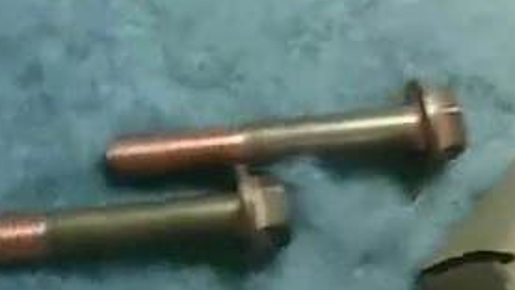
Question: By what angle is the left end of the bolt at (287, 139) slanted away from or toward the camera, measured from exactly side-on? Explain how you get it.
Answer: Ends: left (105, 161); right (463, 117)
Axis, right to left (right, down, forward): x=-0.99, y=0.13, z=-0.05
Result: 5° toward the camera.

